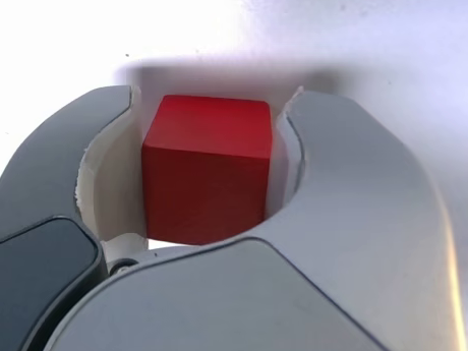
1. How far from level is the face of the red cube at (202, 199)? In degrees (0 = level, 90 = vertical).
9°
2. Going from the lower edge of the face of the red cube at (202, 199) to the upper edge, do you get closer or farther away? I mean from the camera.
closer
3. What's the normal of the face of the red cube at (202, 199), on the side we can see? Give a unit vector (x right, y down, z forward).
[-0.03, 0.50, -0.87]
